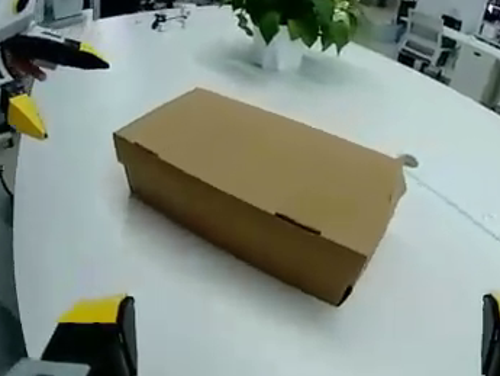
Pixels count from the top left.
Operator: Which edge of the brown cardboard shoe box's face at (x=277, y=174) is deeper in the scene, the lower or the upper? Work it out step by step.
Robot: Normal (right, down, forward): [0.03, -0.75, -0.66]
Result: Upper.
